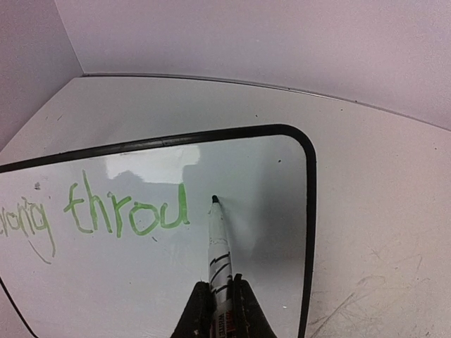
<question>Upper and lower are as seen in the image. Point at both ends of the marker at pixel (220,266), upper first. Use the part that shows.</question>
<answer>(215,195) and (226,337)</answer>
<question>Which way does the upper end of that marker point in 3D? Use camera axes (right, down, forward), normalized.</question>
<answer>x=-0.07, y=-0.37, z=0.92</answer>
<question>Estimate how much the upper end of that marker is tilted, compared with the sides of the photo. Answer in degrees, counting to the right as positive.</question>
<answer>-4</answer>
